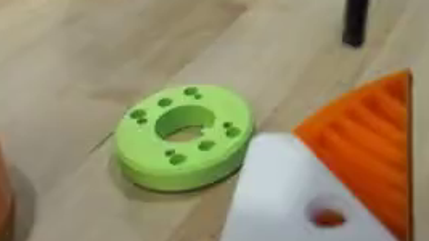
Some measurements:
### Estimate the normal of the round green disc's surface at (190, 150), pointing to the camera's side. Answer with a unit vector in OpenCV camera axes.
[-0.15, -0.75, -0.64]

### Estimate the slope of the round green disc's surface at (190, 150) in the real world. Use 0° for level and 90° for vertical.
0°

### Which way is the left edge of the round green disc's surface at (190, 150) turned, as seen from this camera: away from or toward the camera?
away from the camera

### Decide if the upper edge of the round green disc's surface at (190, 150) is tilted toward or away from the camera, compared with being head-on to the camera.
away from the camera

